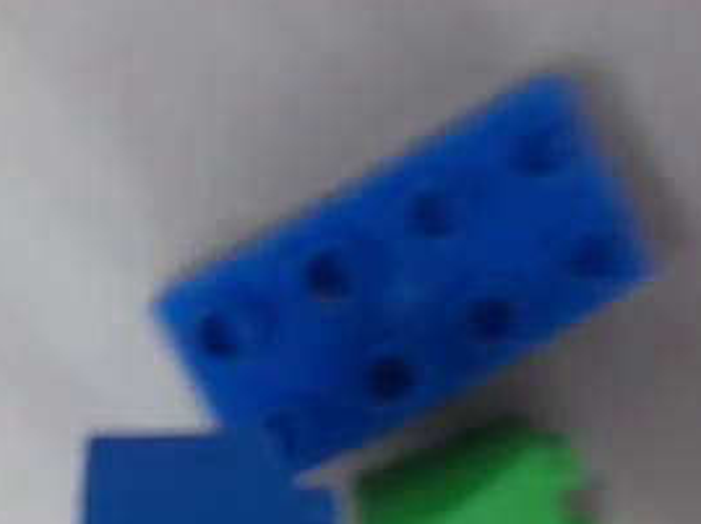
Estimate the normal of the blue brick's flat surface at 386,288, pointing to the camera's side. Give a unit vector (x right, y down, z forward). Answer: x=0.06, y=0.12, z=-0.99
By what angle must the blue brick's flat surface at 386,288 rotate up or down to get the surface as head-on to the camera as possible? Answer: Turn it up by 9°
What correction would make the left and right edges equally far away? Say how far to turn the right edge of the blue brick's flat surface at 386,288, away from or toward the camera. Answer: Turn it toward the camera by 5°
